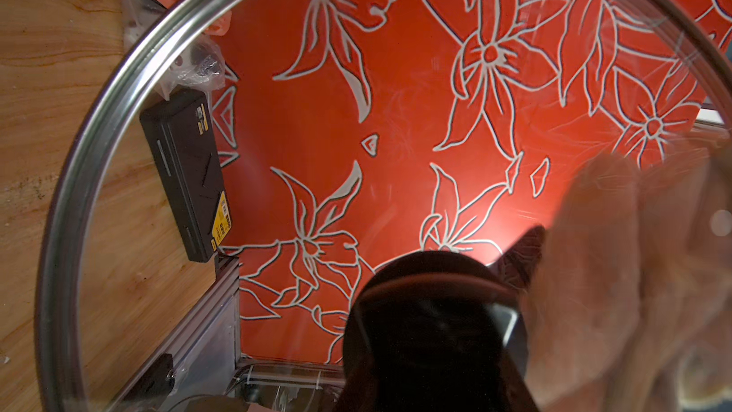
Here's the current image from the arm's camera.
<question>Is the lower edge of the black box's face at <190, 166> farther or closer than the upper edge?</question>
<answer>Farther</answer>
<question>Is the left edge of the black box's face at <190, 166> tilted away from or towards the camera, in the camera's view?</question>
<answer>Towards</answer>
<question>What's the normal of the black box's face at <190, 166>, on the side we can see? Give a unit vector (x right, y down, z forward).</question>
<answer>(0.98, 0.16, -0.08)</answer>
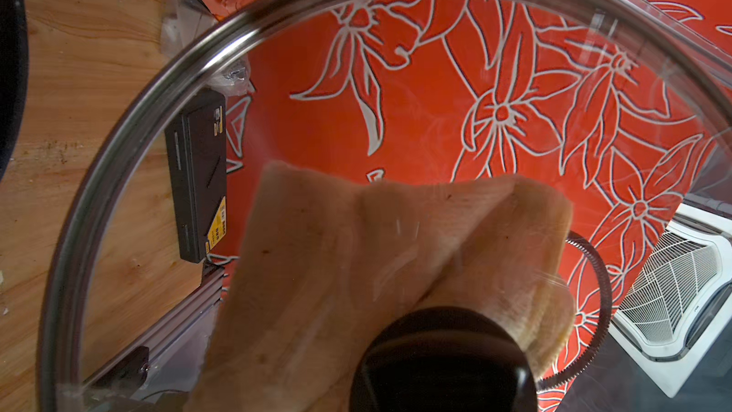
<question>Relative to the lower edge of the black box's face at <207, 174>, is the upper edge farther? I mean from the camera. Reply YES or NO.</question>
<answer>NO</answer>
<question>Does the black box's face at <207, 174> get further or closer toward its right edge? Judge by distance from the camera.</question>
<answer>Further</answer>
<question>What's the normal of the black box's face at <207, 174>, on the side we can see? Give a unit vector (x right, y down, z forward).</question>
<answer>(0.95, 0.31, -0.07)</answer>
